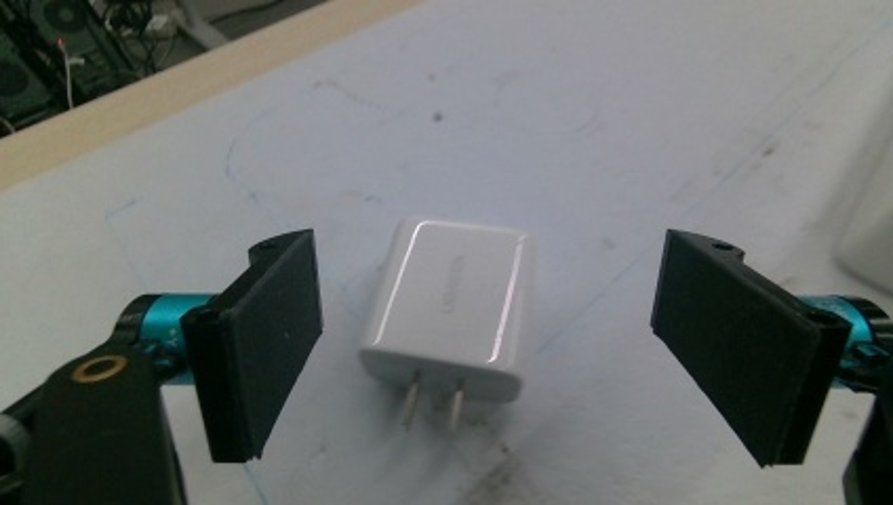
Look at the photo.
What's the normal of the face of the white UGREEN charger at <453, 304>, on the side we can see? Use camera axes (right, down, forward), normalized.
[-0.02, -0.60, -0.80]
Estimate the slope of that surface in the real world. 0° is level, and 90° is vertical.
0 deg.
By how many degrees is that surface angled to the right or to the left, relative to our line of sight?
0 deg.
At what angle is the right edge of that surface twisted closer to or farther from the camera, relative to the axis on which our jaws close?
Closer to the camera by 1 deg.
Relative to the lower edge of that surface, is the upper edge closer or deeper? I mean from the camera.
Deeper.
